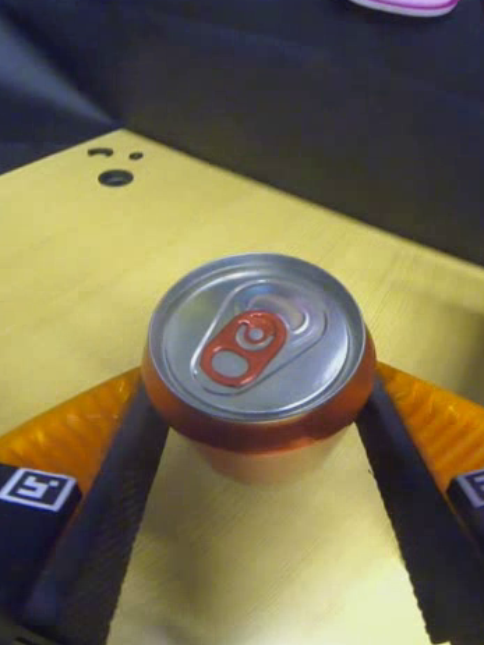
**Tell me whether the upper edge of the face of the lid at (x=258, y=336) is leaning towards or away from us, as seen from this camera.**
away from us

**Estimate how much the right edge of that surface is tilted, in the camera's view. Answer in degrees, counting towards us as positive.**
4

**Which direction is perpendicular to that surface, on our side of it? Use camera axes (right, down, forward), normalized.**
[-0.10, -0.44, -0.89]

